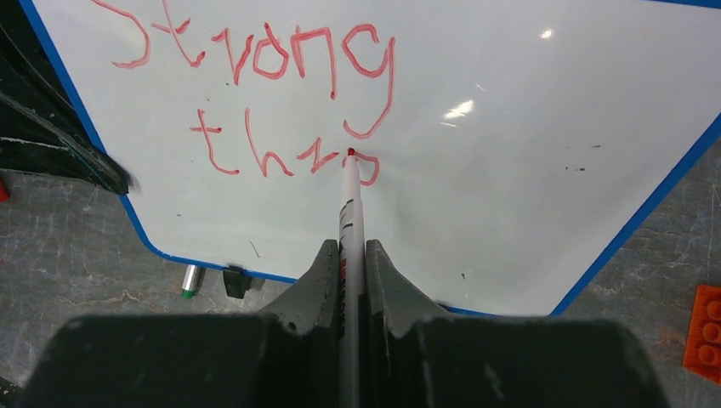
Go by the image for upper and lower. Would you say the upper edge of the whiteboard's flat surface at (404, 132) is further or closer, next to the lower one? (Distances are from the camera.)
closer
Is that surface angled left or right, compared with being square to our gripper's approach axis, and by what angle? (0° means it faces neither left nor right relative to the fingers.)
left by 10 degrees
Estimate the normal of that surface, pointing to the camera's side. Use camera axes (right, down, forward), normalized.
[-0.17, 0.65, -0.74]
